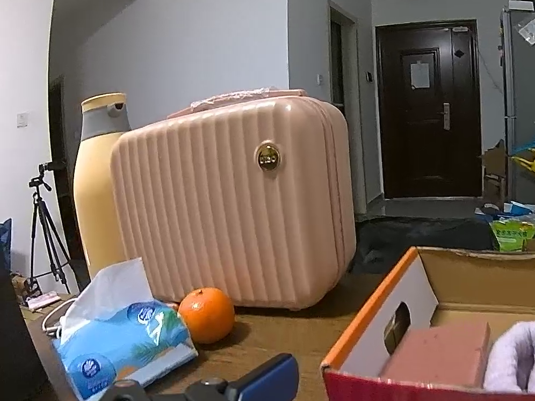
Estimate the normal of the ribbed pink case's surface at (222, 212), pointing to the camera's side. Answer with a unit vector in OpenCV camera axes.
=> (-0.45, 0.20, -0.87)
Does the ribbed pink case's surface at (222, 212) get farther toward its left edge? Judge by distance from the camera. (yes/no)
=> yes
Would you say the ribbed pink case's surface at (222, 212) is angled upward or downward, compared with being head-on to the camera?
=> down
